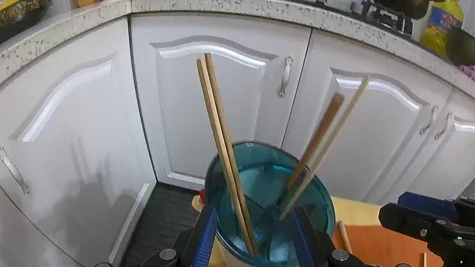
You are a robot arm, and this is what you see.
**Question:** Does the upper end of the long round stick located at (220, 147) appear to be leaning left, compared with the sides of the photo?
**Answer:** yes

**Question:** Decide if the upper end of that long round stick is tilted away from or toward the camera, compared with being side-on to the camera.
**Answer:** toward

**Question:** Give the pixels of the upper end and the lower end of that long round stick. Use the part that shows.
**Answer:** (199, 58) and (245, 235)

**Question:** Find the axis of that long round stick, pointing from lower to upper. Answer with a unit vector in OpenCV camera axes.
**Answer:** x=-0.21, y=-0.94, z=-0.26

